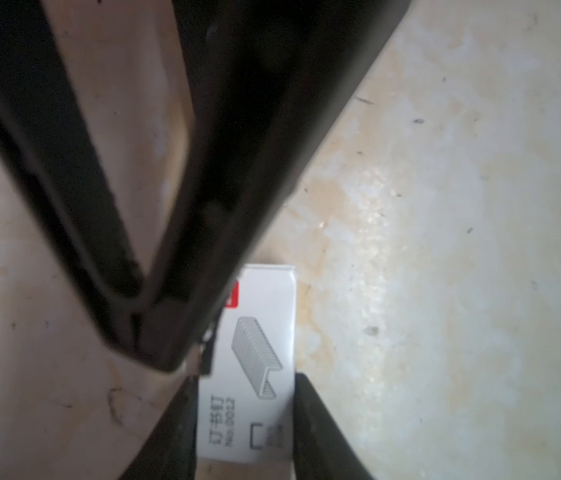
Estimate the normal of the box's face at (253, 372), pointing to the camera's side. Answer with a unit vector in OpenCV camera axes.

(0.09, -0.07, -0.99)

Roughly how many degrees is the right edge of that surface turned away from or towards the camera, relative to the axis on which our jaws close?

Towards by 3°

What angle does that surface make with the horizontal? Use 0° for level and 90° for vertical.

2°

